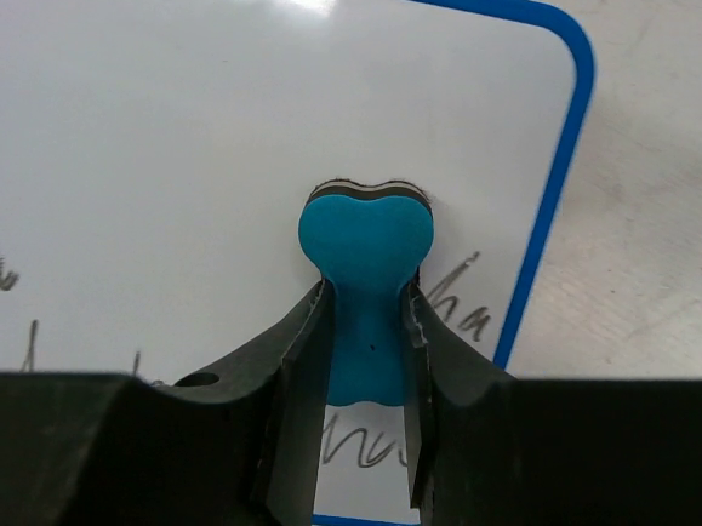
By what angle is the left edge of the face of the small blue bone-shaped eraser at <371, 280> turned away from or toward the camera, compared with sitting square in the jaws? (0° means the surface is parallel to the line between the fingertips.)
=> Toward by 2°
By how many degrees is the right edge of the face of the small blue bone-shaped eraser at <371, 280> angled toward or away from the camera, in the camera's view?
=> 0°
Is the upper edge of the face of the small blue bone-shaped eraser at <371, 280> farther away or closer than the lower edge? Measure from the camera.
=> Closer
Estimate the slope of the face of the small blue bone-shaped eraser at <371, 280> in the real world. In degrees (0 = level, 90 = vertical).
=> 37°
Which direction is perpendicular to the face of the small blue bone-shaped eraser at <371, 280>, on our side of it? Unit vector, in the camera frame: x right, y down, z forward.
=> (-0.04, 0.39, -0.92)
